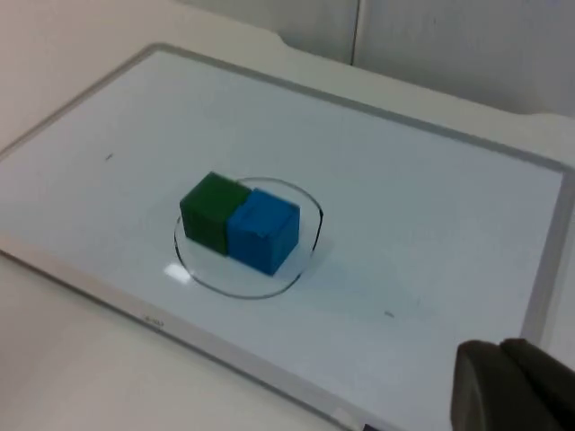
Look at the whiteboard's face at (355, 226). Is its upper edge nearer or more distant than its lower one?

More distant

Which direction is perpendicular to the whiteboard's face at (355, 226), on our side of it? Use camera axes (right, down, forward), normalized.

[0.01, -0.71, -0.71]

